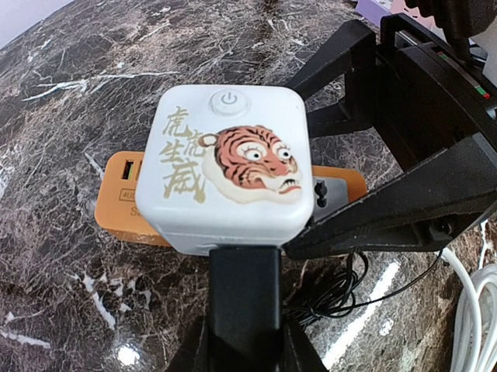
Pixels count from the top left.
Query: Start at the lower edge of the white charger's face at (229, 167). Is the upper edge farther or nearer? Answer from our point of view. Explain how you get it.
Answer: Normal (right, down, forward): x=0.03, y=-0.42, z=-0.91
Result: farther
